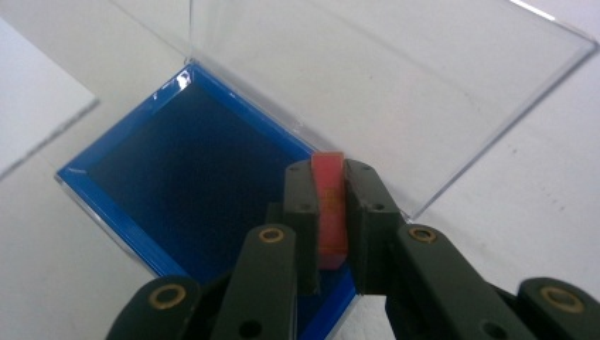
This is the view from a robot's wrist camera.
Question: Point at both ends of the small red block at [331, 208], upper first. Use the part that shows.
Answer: [327, 151] and [336, 268]

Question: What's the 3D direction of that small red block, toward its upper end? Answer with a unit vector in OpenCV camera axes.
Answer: x=-0.02, y=-0.87, z=0.49

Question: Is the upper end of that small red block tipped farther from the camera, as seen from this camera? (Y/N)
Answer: Y

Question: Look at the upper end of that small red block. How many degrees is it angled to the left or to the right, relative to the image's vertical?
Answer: 4° left.

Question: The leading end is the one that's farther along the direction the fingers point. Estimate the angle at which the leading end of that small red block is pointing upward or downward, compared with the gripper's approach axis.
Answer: 43° up.

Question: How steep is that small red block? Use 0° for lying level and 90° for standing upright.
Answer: 7°.

